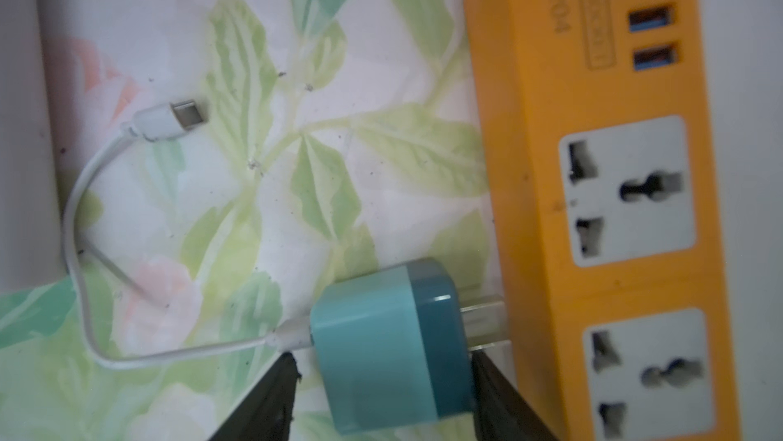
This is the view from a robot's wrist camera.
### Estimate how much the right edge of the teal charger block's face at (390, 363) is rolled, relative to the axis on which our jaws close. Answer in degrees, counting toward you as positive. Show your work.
Normal (right, down, forward): (-0.01, 0.14, -0.99)
Line between the fingertips: (1.00, 0.01, 0.03)
Result: 2

